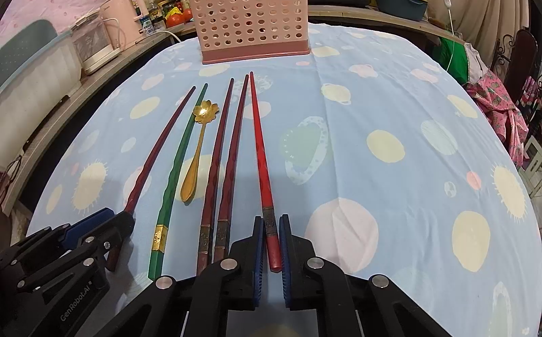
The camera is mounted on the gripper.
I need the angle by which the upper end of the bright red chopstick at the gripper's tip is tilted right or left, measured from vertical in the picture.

Left by 7°

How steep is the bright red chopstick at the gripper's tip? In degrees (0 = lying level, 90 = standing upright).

1°

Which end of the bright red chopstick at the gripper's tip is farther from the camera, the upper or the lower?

Upper

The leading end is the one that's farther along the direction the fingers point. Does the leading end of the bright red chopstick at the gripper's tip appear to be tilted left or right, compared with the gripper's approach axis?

Left

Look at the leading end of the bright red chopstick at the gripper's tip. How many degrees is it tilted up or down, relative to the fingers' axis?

Up by 35°

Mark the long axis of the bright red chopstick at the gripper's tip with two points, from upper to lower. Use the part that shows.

<251, 71> and <276, 272>

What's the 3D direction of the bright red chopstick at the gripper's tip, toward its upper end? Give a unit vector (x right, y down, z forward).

[-0.12, -0.74, 0.66]

